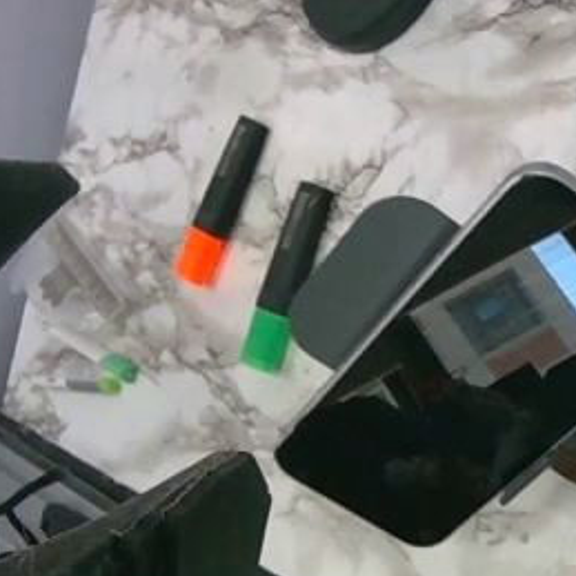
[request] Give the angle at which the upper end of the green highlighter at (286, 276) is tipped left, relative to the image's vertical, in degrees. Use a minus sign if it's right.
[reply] -19
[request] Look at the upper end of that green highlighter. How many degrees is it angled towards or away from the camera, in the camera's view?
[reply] 4 degrees towards
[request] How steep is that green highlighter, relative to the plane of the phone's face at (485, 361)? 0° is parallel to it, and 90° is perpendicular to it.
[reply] 30 degrees
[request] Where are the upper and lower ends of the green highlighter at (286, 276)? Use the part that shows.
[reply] (317, 185) and (255, 368)
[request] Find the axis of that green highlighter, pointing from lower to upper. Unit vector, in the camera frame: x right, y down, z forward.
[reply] x=0.32, y=-0.94, z=-0.08
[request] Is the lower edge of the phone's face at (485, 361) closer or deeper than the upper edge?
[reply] deeper
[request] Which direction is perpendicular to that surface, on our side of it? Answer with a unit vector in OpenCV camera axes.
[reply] x=-0.22, y=0.52, z=-0.82
